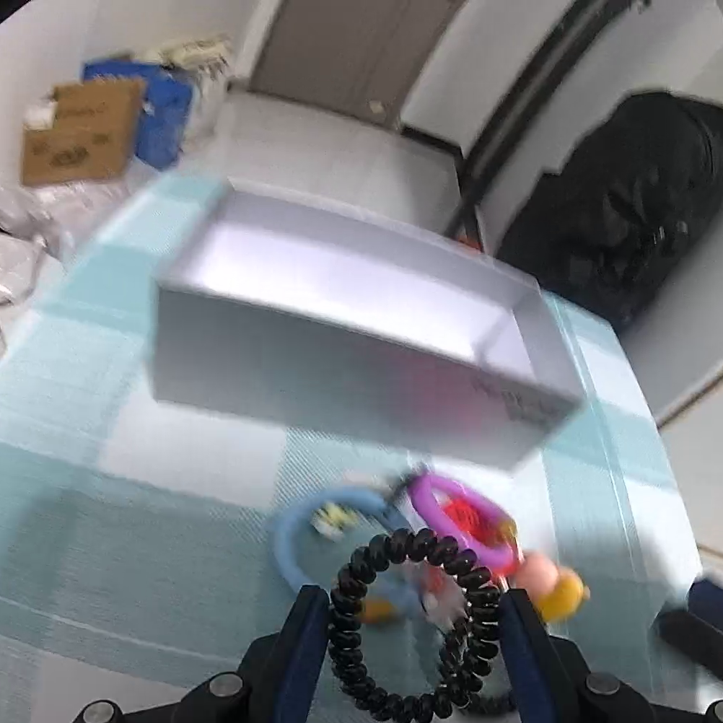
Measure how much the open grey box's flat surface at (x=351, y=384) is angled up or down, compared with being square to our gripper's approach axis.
Down by 44 degrees
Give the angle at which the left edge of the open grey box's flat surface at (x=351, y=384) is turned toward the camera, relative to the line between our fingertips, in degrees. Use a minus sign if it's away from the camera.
3
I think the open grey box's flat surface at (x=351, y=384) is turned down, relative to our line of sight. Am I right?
Yes
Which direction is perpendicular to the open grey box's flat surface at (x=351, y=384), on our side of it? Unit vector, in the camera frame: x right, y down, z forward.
[-0.01, 0.68, -0.74]
